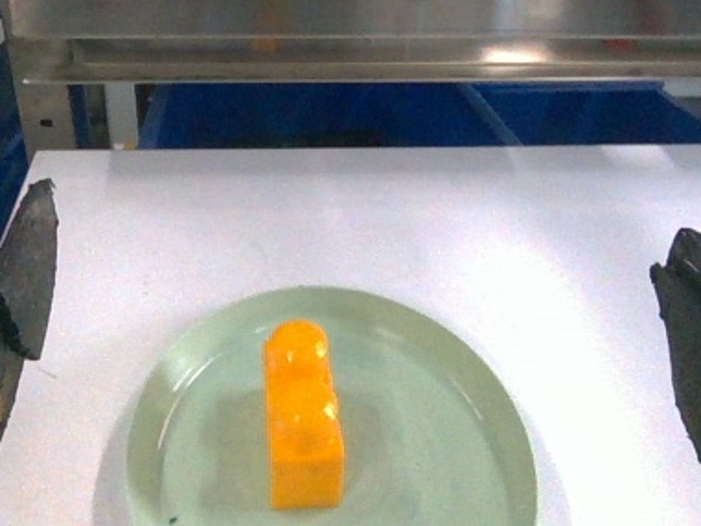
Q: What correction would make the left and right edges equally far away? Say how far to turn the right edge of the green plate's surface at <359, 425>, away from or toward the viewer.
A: Turn it 7° toward the viewer
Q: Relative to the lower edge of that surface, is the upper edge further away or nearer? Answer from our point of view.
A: Further away
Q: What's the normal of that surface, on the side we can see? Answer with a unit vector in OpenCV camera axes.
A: (0.09, -0.71, -0.70)
